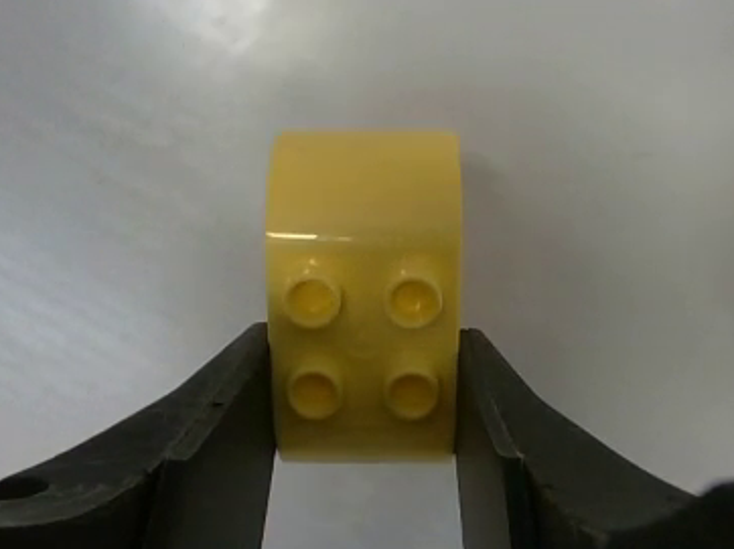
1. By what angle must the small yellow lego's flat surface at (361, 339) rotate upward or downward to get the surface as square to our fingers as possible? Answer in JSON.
{"turn": "down", "degrees": 38}
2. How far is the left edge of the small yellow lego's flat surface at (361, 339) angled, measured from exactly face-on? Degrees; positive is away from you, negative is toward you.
-5
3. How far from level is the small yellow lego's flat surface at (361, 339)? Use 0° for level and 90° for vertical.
3 deg.
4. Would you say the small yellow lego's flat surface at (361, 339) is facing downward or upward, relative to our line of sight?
Down.
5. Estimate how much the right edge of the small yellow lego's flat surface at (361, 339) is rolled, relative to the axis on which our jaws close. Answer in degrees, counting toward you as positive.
-7
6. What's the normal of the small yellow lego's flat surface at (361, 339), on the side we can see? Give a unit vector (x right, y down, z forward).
(0.08, 0.25, -0.97)
